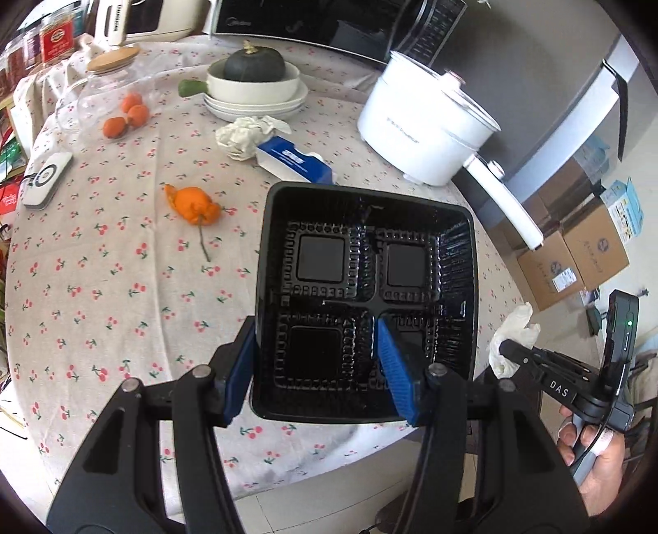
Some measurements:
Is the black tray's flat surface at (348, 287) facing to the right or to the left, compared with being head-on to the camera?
to the right
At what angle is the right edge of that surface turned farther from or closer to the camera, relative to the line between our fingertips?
farther from the camera by 3°
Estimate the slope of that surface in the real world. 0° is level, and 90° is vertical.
23°
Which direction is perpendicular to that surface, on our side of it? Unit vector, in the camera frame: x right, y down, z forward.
(0.11, -0.17, -0.98)
